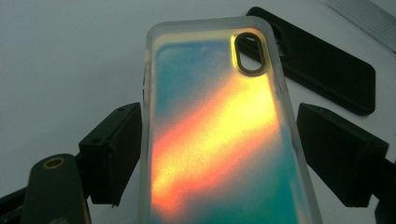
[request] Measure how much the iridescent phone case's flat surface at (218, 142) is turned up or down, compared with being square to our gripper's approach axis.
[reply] Up by 42°.
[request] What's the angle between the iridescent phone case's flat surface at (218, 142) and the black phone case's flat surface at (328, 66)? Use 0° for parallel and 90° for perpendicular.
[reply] 10°.
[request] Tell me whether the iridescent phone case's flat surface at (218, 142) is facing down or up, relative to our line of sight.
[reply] Up.
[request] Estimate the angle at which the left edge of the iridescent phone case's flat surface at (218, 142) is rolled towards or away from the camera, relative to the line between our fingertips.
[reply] Towards by 1°.
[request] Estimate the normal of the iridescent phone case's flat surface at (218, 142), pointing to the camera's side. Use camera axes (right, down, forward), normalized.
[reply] x=0.02, y=-0.42, z=-0.91
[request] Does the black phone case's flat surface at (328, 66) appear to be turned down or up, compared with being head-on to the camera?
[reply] Up.
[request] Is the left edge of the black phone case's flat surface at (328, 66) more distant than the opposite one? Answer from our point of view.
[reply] No.
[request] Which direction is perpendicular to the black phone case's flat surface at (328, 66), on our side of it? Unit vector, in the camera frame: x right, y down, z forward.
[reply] x=0.19, y=-0.45, z=-0.88
